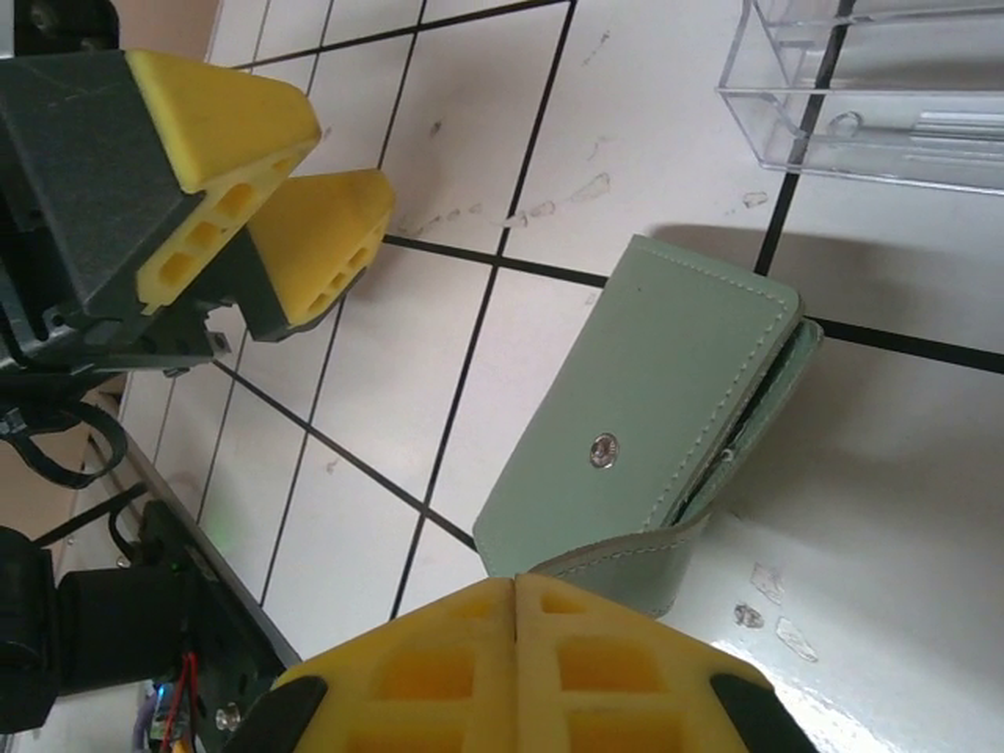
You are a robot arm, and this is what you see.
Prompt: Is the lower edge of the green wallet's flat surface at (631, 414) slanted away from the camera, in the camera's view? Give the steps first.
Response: Normal (right, down, forward): [-0.78, -0.33, -0.53]
Result: No.

